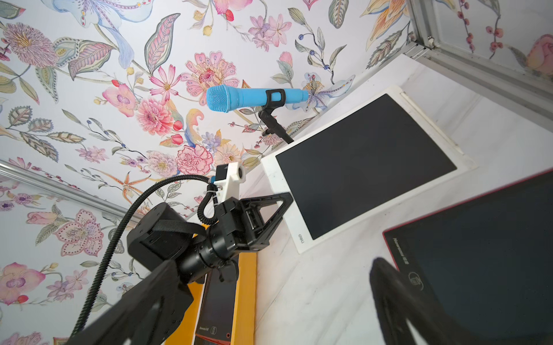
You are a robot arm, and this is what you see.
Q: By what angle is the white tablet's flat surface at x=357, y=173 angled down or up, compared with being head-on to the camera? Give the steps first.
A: Normal (right, down, forward): x=-0.30, y=-0.37, z=-0.88
Result: 21° up
